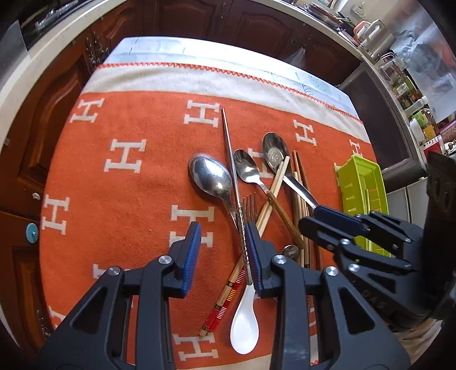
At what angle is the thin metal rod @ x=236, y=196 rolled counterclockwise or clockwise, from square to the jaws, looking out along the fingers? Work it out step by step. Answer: Ends: upper x=222, y=107; lower x=249, y=285
Axis, lower to upper (right, down, forward): (-0.13, -0.95, 0.29)
Fingers: (-0.04, -0.30, 0.95)
Result: counterclockwise by 9 degrees
